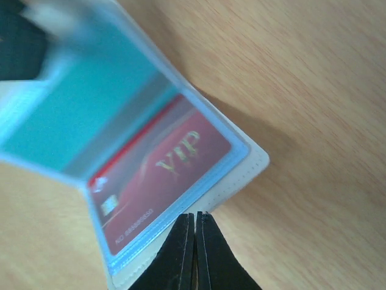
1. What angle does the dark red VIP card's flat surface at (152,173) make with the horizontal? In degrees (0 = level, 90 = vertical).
31 deg.
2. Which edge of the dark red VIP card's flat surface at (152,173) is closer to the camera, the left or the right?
Right.
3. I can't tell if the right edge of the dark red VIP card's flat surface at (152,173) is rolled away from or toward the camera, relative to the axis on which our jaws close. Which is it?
Toward.
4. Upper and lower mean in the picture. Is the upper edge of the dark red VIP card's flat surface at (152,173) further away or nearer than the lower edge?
Further away.
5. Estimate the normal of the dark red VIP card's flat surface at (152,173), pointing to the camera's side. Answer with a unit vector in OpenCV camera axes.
[-0.46, -0.36, -0.81]
